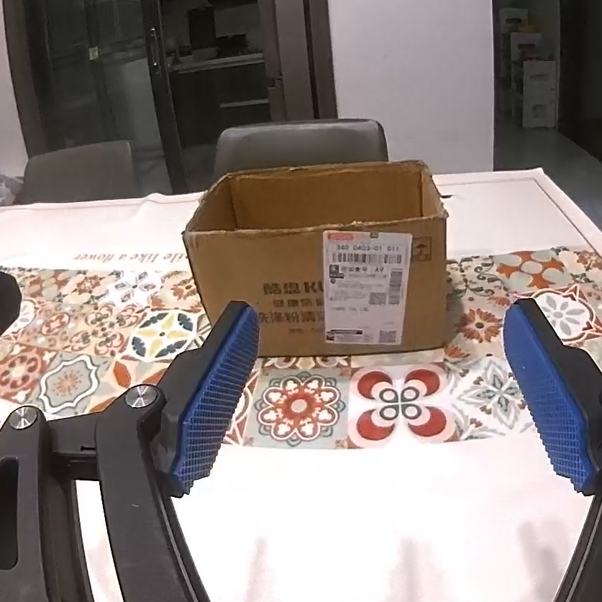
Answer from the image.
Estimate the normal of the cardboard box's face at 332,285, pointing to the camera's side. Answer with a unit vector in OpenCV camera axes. [-0.12, 0.62, -0.78]
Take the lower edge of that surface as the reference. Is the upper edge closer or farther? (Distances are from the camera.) closer
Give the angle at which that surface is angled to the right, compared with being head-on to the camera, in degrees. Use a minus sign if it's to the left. -4
